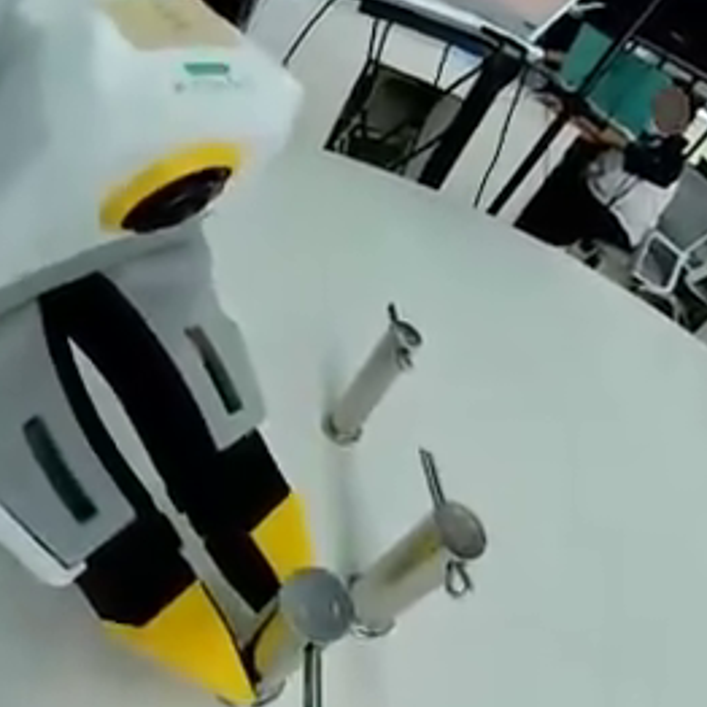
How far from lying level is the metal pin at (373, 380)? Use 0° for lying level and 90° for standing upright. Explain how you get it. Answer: Ends: lower (332, 439); upper (415, 321)
Axis, upper to lower (right, down, forward): x=-0.43, y=0.68, z=0.59
Up: x=0.42, y=-0.68, z=-0.59
Result: 90°
